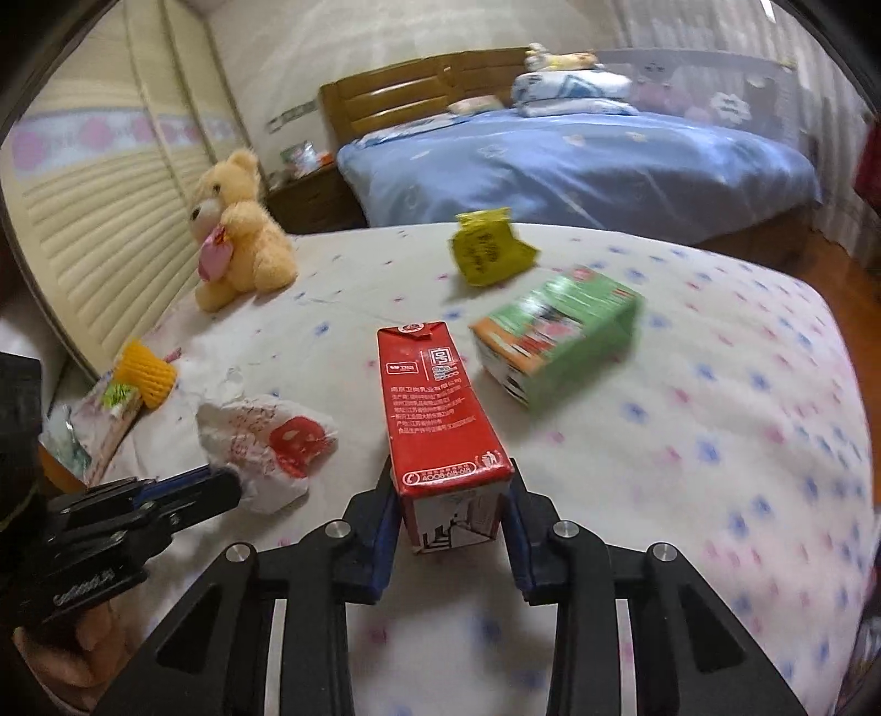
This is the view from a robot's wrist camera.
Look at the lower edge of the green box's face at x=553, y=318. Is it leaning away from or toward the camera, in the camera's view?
toward
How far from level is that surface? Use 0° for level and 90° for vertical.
3°
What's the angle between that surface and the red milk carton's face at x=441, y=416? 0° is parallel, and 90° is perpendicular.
17°
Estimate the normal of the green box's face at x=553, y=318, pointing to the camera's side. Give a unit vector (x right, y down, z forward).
[-0.30, -0.67, -0.68]
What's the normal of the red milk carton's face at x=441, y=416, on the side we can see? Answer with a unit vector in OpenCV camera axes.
[-0.06, -0.82, -0.57]
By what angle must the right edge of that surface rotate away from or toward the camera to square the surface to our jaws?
turn it away from the camera by 3°
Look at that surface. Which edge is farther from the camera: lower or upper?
upper
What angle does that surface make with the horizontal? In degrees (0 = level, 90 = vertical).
15°
